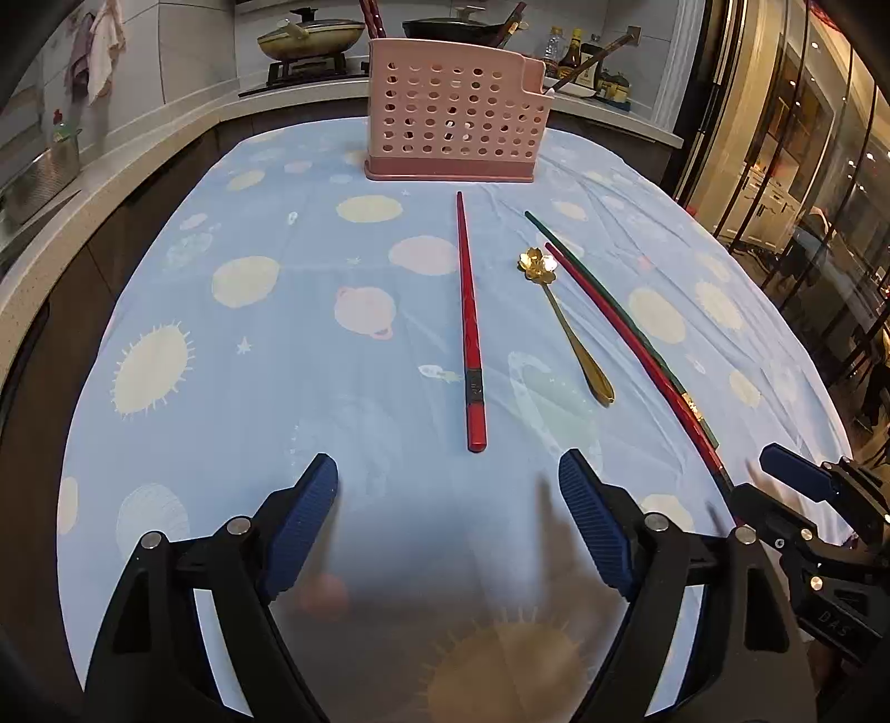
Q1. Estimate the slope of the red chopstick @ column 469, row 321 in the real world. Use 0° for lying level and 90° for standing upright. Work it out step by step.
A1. Ends: lower column 477, row 452; upper column 459, row 191
Axis, upper to lower (right, down, forward): (0.00, 0.78, -0.62)
Up: (0.10, -0.61, -0.79)
Result: 1°.

